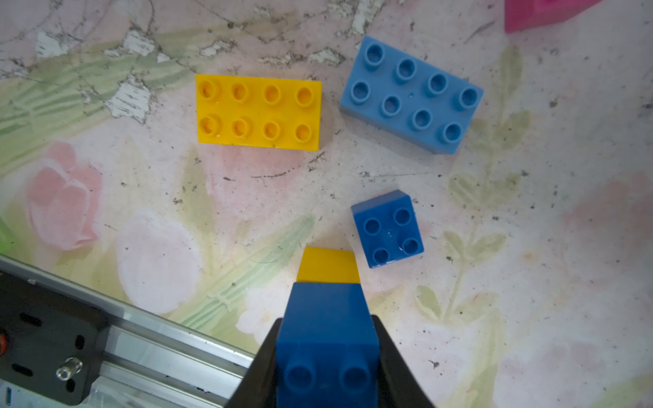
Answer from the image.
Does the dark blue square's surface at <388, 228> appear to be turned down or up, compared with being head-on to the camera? Down
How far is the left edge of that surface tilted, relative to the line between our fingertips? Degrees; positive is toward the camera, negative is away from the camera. -1
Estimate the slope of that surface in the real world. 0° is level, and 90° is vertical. 3 degrees
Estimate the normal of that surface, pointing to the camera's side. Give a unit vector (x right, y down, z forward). (-0.01, 0.16, -0.99)
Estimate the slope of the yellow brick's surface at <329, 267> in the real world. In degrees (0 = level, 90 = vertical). 88 degrees
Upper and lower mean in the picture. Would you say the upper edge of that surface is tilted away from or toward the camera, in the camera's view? Away
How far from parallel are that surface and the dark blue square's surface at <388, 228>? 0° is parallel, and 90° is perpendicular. 89 degrees
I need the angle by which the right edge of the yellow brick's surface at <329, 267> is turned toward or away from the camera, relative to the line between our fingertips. 3 degrees away
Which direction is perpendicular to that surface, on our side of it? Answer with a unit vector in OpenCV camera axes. (0.06, -0.98, -0.17)
